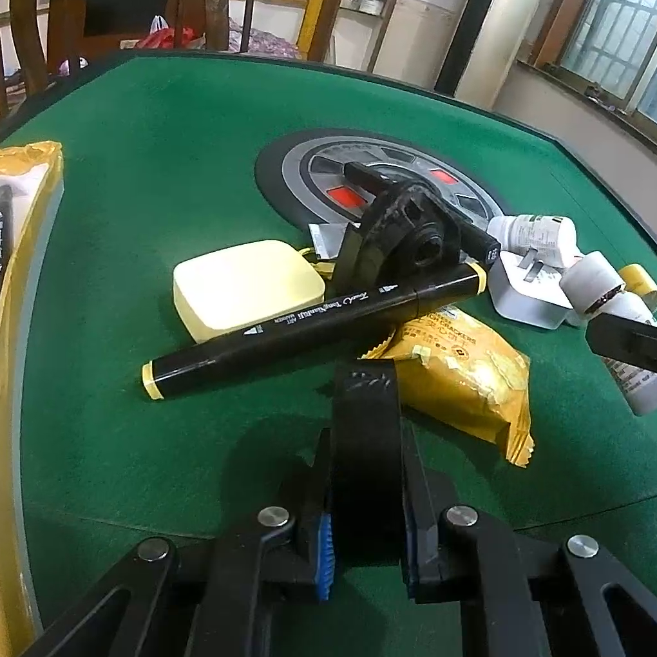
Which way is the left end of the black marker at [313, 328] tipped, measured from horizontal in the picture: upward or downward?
down
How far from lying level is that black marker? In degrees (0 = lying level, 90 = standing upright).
13 deg
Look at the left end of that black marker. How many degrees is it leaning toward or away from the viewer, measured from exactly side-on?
10 deg toward
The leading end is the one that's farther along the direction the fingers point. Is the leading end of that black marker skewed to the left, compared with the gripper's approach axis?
no
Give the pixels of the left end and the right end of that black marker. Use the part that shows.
[142, 383] and [486, 277]
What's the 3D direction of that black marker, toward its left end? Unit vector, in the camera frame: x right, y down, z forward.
(-0.94, 0.29, -0.18)
